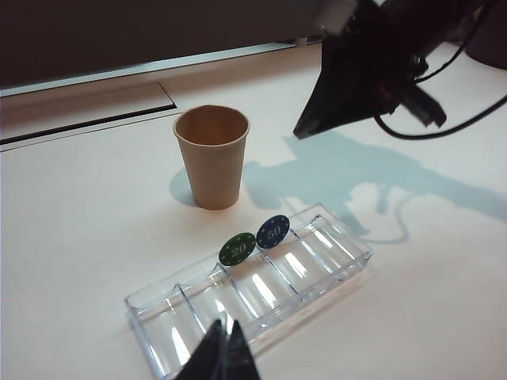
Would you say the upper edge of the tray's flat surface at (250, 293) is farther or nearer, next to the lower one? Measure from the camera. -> Farther
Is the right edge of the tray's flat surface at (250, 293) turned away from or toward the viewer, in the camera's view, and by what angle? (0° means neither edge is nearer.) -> 2 deg away
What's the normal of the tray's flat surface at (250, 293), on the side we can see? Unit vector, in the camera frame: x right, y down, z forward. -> (0.03, -0.75, -0.66)
